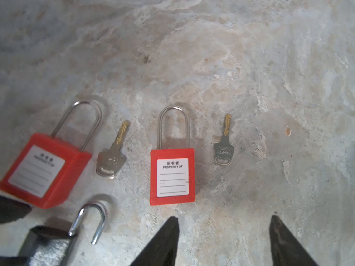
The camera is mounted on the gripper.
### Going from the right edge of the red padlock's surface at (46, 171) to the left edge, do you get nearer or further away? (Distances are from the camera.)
Further away

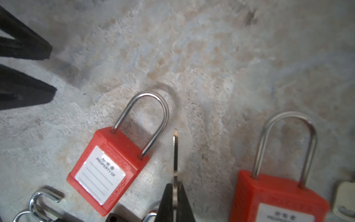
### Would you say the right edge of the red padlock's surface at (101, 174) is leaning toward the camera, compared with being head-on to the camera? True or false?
True

